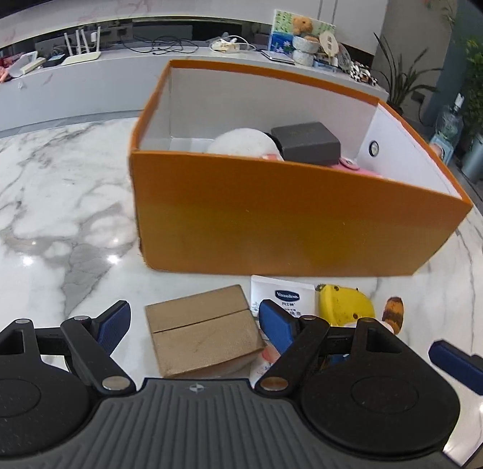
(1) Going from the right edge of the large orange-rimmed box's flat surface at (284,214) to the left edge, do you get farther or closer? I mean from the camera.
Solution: closer
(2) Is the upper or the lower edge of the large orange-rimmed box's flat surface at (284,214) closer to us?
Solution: upper
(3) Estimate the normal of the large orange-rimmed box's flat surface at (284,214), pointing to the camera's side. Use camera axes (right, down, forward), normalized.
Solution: x=0.08, y=0.77, z=-0.63
